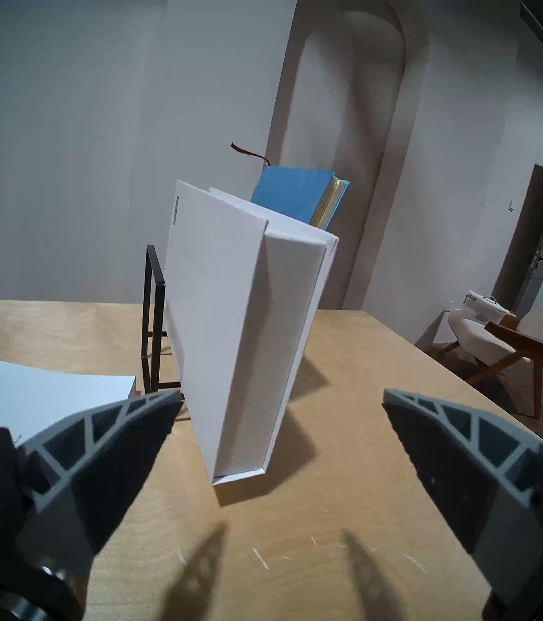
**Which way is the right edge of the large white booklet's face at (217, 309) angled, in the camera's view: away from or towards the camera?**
Towards

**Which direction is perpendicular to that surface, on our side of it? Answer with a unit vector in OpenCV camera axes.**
(-0.88, -0.03, -0.46)

